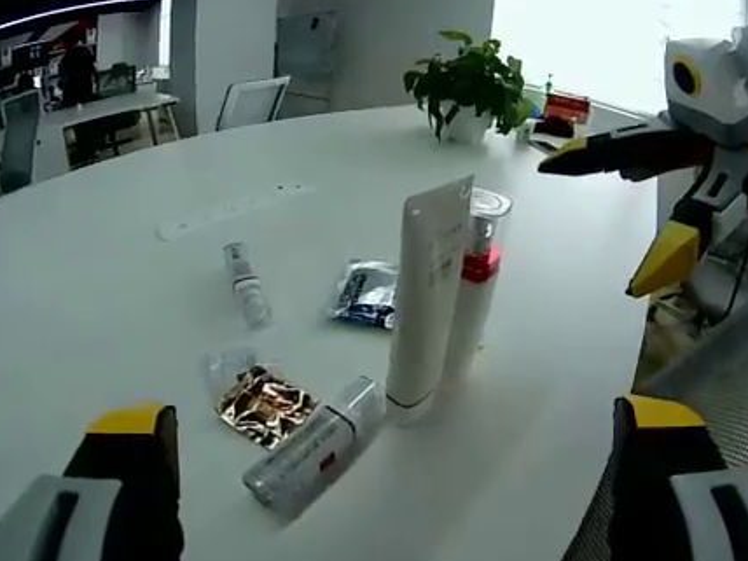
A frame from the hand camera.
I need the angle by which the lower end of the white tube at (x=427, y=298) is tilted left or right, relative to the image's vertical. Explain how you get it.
Ends: lower (x=407, y=423); upper (x=443, y=173)
Result: 8° left

